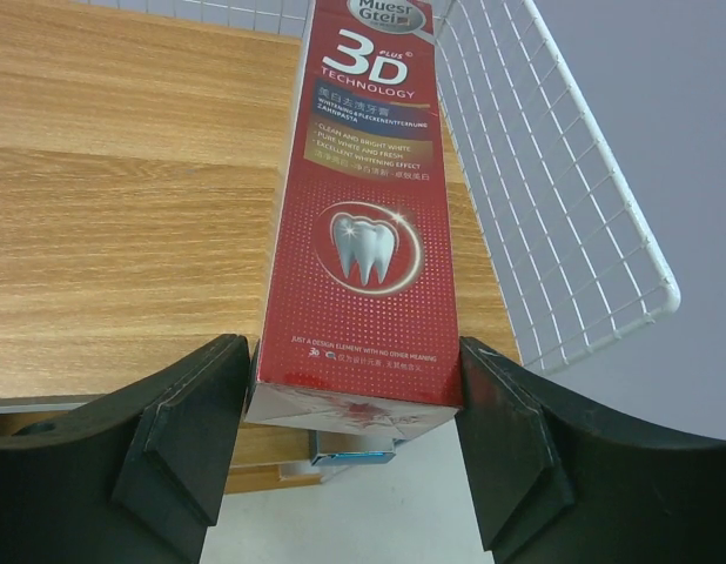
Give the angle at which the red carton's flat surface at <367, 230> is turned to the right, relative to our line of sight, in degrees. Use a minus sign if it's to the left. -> 16
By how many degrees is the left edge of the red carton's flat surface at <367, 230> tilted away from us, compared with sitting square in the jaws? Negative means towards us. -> -11
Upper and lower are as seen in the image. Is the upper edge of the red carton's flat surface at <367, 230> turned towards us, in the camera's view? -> no
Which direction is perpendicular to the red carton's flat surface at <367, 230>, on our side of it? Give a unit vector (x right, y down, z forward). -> [0.23, -0.44, -0.87]
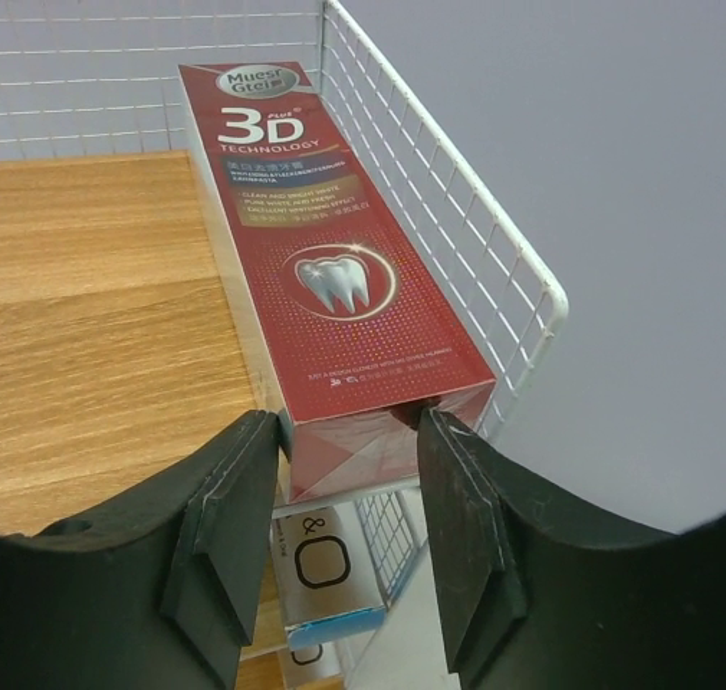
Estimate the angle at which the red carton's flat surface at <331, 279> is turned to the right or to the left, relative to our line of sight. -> 6 degrees to the right
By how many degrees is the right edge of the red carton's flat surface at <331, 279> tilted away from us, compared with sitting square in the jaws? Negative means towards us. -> 5
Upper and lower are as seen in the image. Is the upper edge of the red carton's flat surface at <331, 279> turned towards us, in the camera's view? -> no
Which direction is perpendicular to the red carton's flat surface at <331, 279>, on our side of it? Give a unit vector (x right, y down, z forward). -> [0.11, -0.68, -0.73]
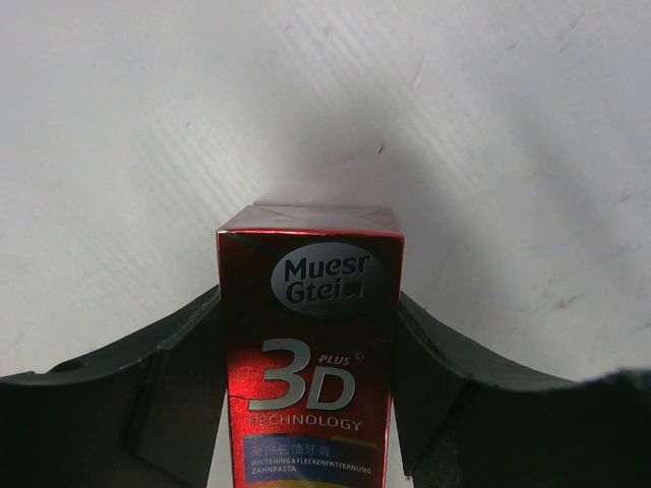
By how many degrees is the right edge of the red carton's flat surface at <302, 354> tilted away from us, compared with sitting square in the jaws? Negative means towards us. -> -2
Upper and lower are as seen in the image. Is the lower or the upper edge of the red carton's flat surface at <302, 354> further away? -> the lower edge
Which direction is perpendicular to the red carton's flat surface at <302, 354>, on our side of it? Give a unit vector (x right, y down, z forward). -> [-0.04, 0.23, -0.97]
